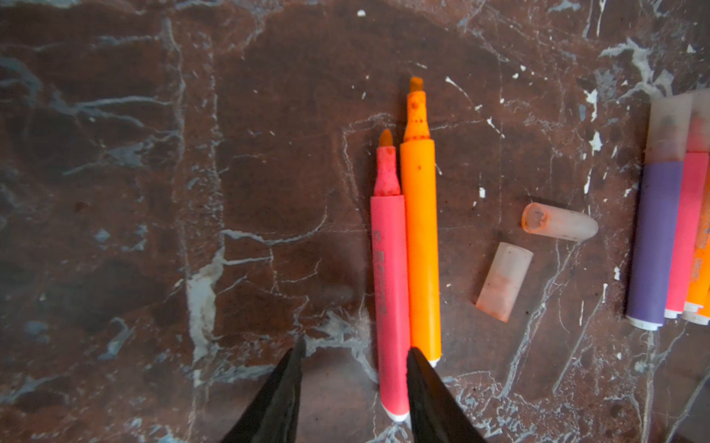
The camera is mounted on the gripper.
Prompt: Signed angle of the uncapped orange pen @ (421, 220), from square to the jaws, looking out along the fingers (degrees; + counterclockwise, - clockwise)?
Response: 4

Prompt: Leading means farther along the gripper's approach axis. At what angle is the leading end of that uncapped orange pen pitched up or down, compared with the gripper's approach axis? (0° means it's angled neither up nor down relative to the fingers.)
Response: Up by 69 degrees

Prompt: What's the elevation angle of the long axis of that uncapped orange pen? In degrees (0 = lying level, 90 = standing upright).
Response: 1 degree

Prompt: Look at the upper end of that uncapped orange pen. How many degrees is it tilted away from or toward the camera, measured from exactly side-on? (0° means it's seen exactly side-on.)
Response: Toward by 8 degrees

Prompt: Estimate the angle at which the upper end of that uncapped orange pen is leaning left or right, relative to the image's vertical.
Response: Left by 2 degrees

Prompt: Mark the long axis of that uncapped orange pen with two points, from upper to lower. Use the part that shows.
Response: (415, 76) and (426, 365)

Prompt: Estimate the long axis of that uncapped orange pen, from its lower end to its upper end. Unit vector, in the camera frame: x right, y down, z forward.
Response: x=-0.07, y=-0.99, z=-0.10

